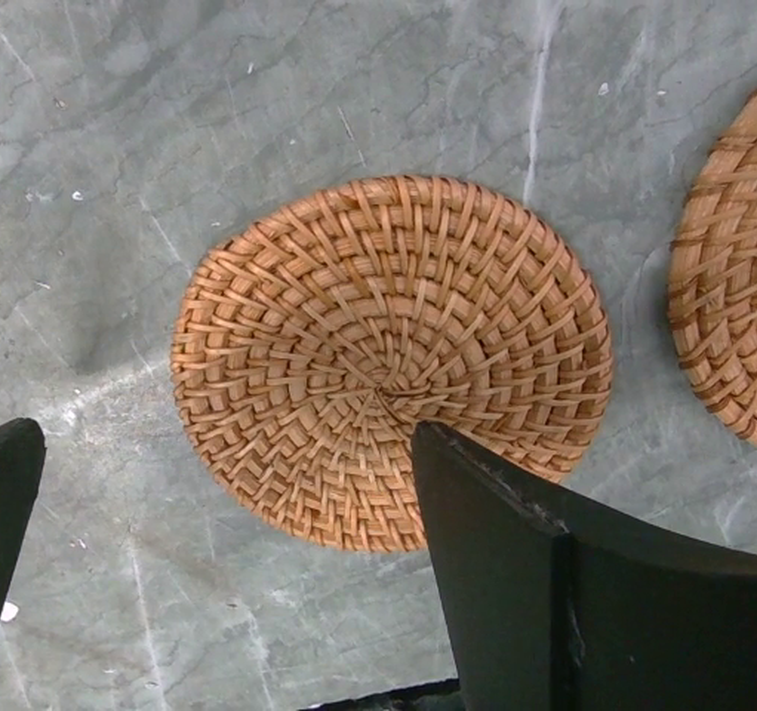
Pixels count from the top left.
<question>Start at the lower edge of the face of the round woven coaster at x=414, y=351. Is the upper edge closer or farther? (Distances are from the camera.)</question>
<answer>closer</answer>
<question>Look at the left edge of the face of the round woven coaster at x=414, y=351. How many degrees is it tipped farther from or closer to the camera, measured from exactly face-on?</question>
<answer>7° closer</answer>
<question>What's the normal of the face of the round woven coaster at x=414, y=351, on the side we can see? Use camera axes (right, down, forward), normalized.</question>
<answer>(0.07, 0.43, -0.90)</answer>
